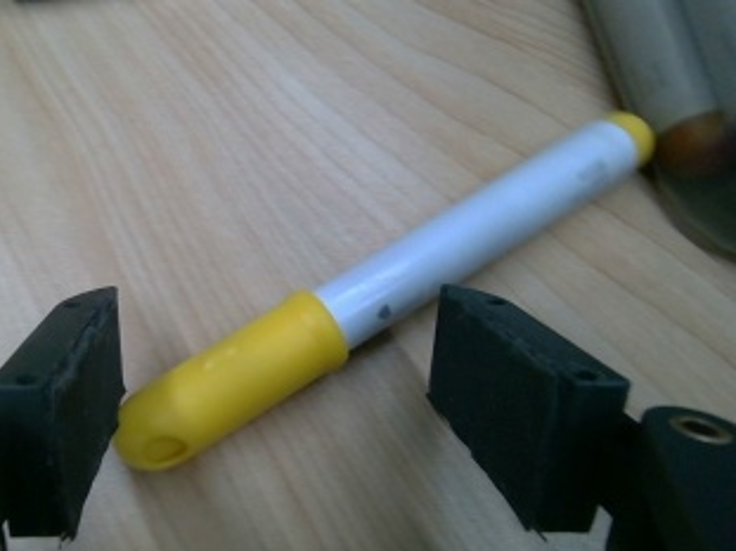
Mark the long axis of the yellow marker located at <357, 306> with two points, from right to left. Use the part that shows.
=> <646, 124> and <119, 454>
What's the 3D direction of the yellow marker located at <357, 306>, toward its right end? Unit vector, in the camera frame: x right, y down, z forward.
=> (0.78, -0.49, 0.40)
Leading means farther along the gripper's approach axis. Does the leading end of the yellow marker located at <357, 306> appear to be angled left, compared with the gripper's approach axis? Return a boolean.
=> False
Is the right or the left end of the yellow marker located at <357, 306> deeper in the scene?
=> The right end.
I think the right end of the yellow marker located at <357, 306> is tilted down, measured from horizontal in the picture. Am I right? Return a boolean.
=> False
